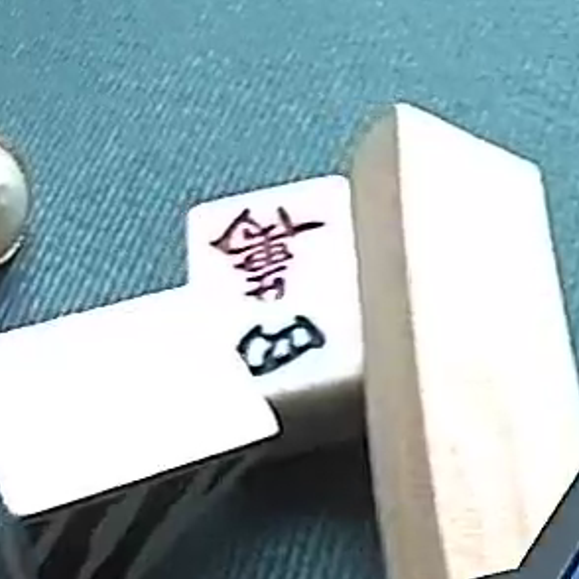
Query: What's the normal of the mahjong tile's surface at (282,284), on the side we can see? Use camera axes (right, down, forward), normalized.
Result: (-0.25, -0.57, -0.79)
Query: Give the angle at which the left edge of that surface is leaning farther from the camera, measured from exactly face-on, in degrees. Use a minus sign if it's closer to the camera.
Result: 18
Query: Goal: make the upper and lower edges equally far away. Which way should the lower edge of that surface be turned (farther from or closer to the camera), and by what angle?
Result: turn it farther from the camera by 36 deg
